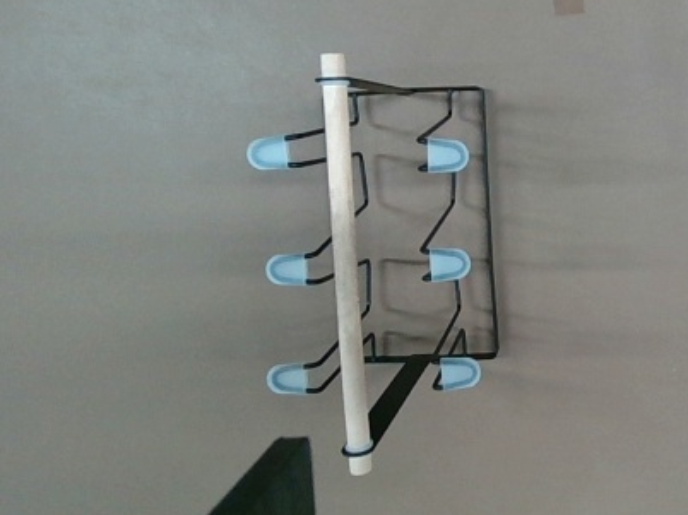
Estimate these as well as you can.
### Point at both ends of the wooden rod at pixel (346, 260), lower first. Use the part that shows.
(360, 475) and (333, 53)

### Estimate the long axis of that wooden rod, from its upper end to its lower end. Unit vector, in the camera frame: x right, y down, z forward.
[0.07, 1.00, 0.07]

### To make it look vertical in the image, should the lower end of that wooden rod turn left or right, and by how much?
turn it left by 4°

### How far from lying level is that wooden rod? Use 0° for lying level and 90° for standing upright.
6°

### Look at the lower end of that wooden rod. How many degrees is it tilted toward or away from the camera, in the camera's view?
away from the camera by 4°

